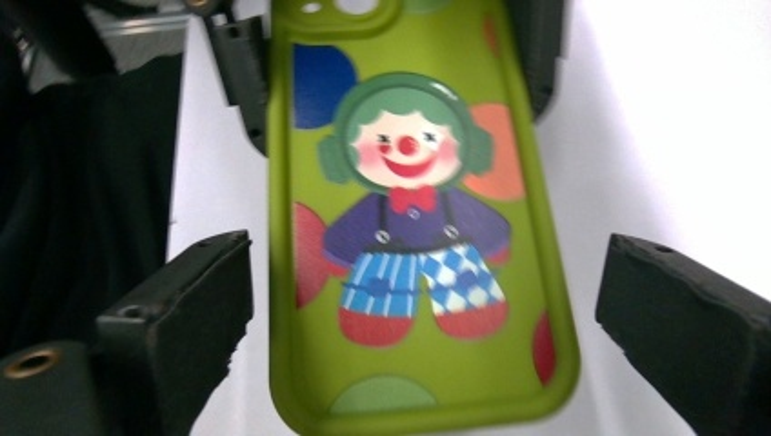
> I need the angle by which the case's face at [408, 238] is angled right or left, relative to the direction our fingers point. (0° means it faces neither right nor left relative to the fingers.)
right by 1°
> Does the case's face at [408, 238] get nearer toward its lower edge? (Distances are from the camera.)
yes
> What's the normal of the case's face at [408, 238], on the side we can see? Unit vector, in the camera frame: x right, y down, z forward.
[0.03, -0.28, -0.96]
